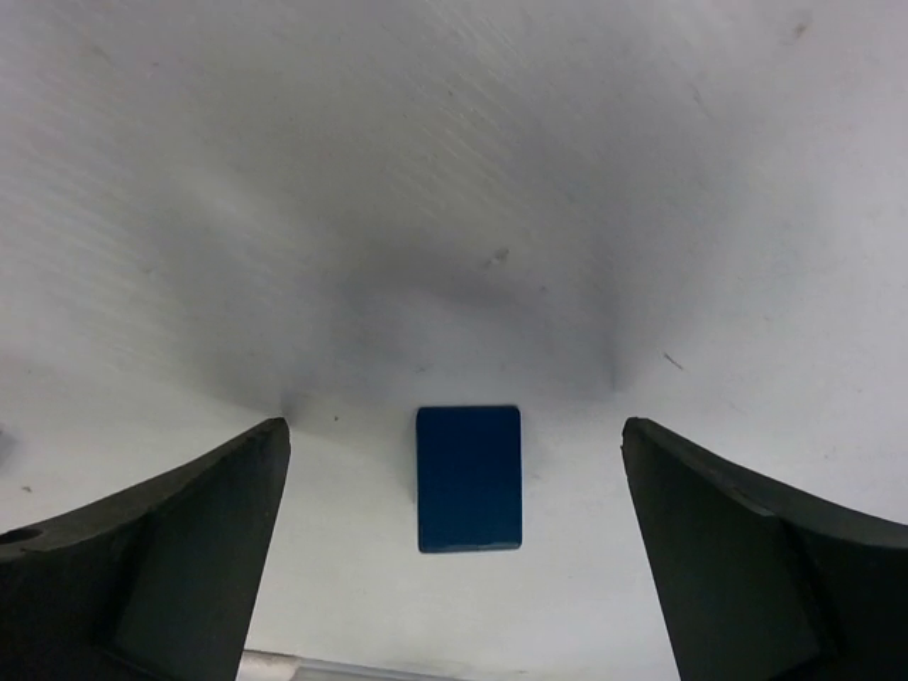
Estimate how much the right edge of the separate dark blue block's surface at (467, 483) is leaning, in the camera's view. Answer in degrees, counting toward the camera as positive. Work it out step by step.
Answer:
Normal (right, down, forward): [0.06, 0.03, -1.00]
Result: -5
